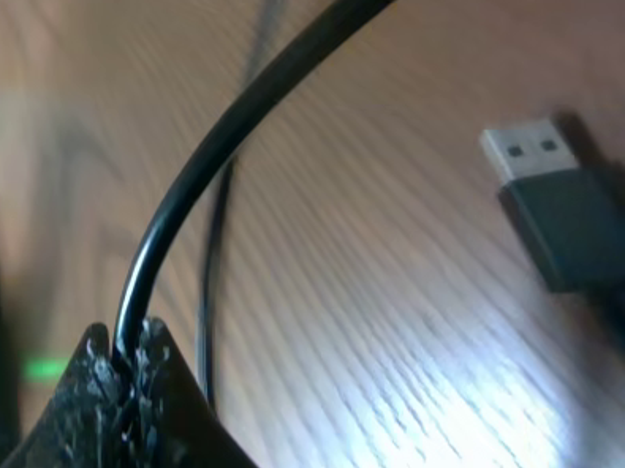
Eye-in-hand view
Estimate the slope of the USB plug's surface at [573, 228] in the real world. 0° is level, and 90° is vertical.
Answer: 37 degrees.
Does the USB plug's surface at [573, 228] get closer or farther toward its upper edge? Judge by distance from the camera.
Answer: Farther.
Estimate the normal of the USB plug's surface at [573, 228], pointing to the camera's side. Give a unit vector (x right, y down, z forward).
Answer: x=-0.10, y=-0.31, z=-0.95
